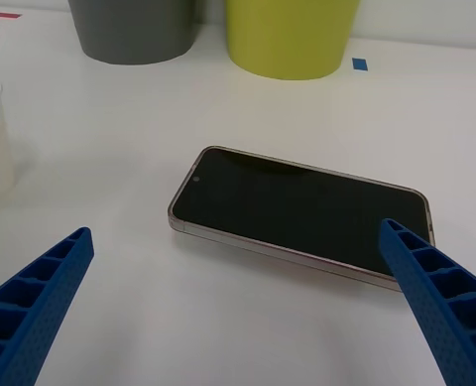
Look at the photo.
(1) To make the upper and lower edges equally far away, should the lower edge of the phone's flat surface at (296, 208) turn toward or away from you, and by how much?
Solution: turn it 44 degrees away from me
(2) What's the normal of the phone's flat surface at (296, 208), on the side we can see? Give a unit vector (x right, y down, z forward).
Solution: (0.05, -0.72, -0.70)
